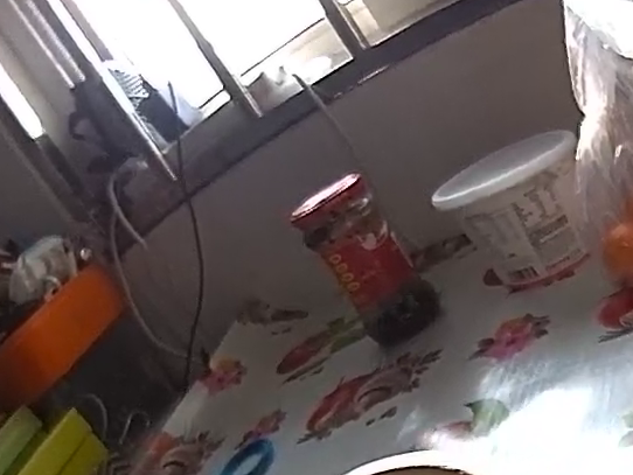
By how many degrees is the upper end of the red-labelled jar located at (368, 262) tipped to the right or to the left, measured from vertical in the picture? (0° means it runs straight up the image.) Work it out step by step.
Ends: upper (322, 189); lower (413, 335)
Result: 32 deg left

